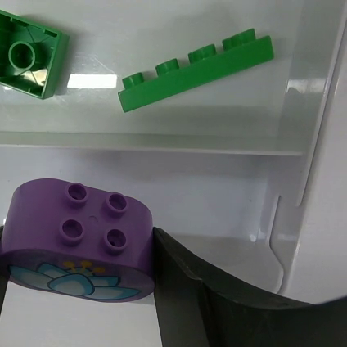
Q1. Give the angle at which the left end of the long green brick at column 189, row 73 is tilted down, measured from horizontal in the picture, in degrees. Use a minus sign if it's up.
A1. 22

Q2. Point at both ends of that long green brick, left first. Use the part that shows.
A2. column 120, row 101 and column 271, row 40

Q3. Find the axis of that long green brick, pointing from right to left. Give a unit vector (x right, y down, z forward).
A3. x=-0.95, y=0.32, z=-0.01

